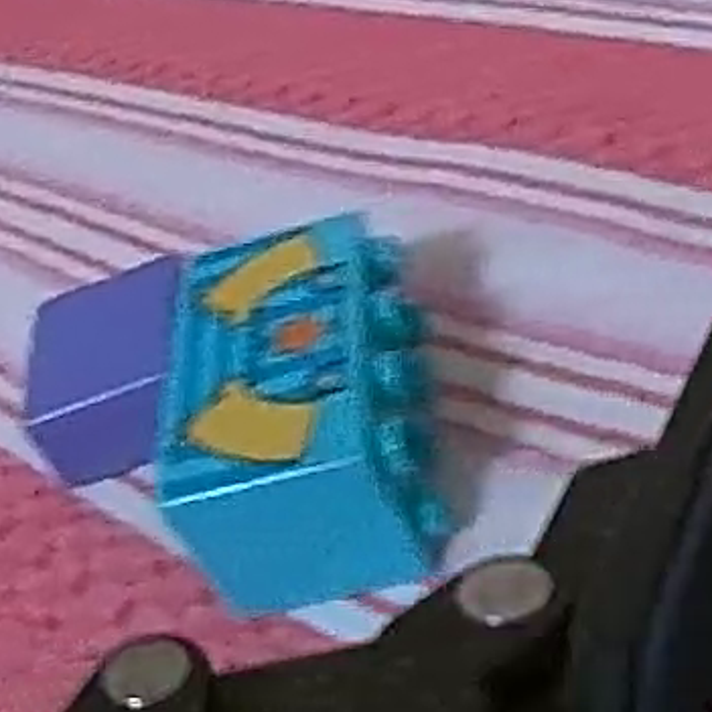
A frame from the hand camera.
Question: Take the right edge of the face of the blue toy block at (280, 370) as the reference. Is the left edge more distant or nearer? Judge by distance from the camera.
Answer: More distant.

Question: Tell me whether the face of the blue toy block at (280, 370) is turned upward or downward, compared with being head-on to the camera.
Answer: Up.

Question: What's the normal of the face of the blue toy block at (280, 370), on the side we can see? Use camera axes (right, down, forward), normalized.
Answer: (-0.36, -0.69, -0.63)

